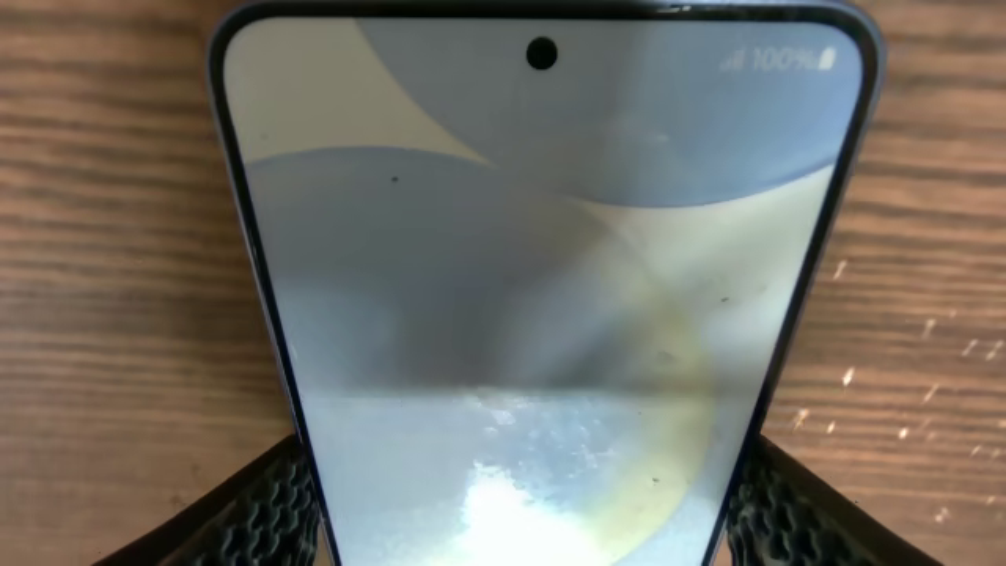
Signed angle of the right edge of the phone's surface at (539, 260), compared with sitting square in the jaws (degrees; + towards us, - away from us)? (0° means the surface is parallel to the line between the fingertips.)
1

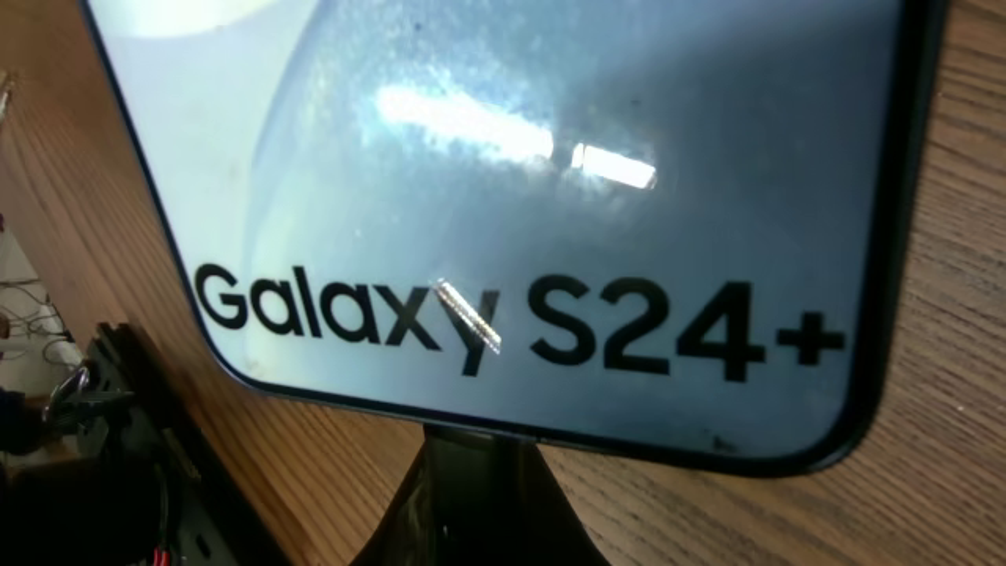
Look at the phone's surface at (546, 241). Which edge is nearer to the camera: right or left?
Right.

